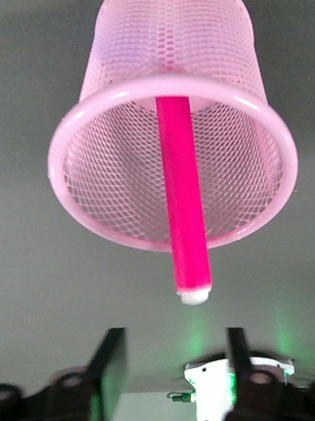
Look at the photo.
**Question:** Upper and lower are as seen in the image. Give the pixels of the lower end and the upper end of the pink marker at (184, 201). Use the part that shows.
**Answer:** (197, 304) and (170, 95)

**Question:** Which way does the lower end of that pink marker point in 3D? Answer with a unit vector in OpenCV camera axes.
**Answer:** x=0.11, y=0.98, z=-0.14

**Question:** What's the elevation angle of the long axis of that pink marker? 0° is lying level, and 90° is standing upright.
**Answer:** 58°

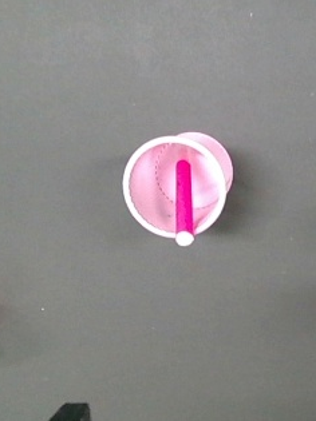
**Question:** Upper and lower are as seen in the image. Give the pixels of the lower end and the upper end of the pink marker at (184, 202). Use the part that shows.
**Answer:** (185, 245) and (182, 159)

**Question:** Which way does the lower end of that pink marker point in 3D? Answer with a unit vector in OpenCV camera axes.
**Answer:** x=-0.01, y=0.74, z=-0.67

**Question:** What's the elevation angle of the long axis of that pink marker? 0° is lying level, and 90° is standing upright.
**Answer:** 53°

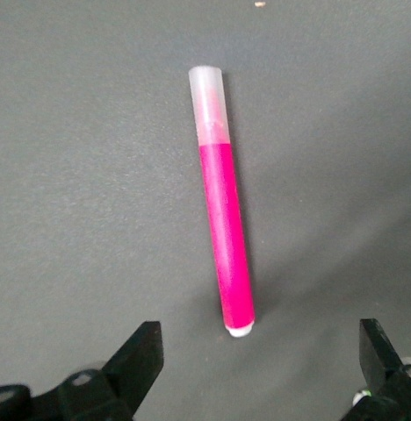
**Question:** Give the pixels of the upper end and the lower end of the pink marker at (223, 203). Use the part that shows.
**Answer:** (204, 65) and (242, 336)

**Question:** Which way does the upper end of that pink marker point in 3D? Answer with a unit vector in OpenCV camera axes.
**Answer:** x=-0.14, y=-0.99, z=-0.06

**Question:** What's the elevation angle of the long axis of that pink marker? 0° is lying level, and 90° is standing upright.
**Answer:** 2°

